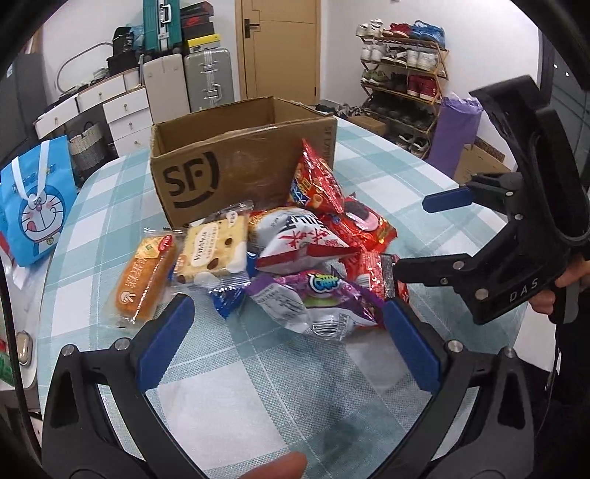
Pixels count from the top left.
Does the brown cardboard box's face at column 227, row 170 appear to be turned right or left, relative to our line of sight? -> Right.
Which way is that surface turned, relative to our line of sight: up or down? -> Down.
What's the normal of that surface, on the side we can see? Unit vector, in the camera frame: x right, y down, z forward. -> [0.48, 0.62, -0.62]
